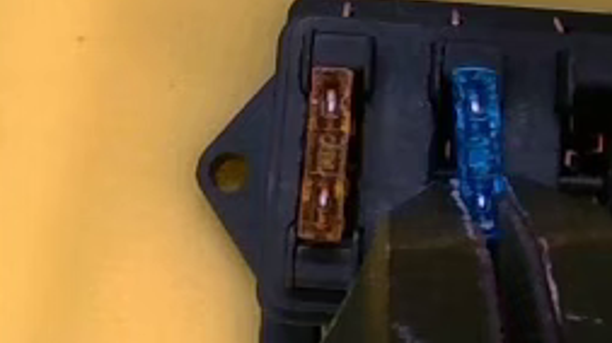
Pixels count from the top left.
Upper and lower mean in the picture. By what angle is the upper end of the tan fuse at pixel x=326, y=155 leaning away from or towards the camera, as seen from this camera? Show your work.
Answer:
Ends: upper x=332, y=67; lower x=319, y=243
Axis, lower to upper (right, down, forward): x=0.07, y=-0.99, z=0.12
Result: 8 degrees away from the camera
